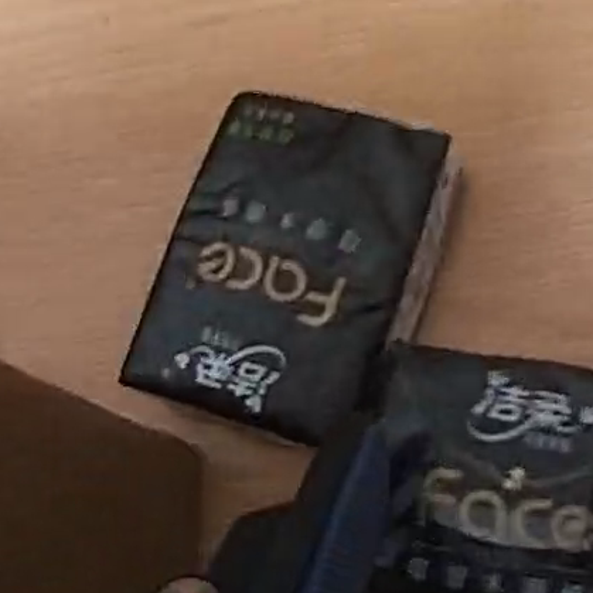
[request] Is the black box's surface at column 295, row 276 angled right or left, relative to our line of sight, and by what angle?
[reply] Left by 15°
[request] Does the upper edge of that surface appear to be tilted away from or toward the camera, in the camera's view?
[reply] Away
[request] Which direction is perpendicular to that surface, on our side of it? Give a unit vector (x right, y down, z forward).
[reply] x=-0.24, y=-0.31, z=-0.92
